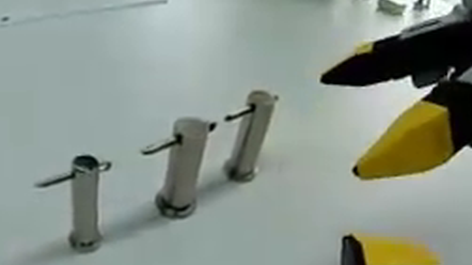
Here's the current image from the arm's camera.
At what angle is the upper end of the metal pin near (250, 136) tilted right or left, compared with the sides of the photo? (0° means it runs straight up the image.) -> 17° right.
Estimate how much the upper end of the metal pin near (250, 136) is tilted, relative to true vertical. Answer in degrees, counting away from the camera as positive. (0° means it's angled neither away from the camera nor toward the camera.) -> -1
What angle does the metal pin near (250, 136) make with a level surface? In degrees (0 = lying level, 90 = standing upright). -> 89°.
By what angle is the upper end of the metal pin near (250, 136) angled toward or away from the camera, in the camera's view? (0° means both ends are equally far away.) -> 36° toward the camera.
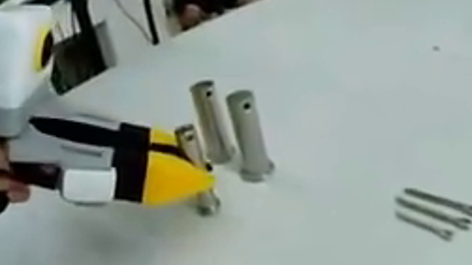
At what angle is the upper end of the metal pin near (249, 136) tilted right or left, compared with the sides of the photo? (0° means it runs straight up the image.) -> 14° left.
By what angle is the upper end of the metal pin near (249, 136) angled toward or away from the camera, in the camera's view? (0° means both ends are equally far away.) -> 29° toward the camera.
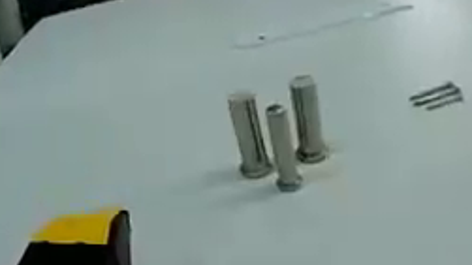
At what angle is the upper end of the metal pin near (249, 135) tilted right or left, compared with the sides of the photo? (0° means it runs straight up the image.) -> 12° left.
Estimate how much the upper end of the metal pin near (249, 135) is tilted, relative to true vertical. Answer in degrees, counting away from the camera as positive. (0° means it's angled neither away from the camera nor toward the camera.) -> 0
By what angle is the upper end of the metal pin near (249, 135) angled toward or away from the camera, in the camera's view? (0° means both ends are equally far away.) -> 33° toward the camera.
